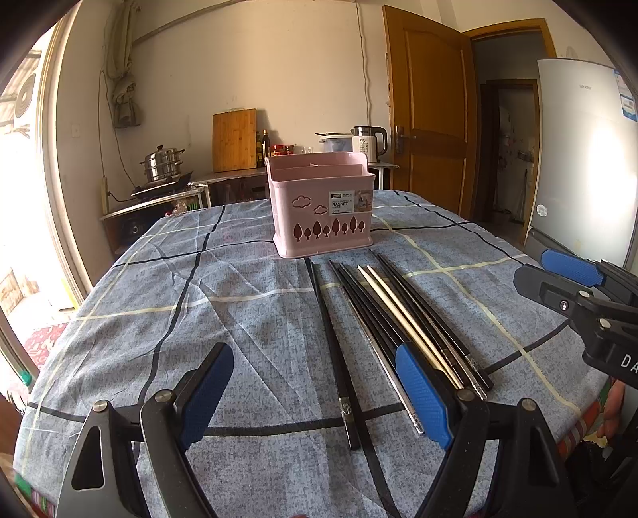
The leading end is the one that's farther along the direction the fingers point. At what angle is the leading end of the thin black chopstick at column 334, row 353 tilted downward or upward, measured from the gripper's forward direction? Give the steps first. Ends: upper column 310, row 256; lower column 357, row 449
Axis, lower to upper (right, down, forward): x=-0.14, y=-0.46, z=0.87
Fingers: x=-0.02, y=-0.19, z=0.98
Result: Up by 17 degrees
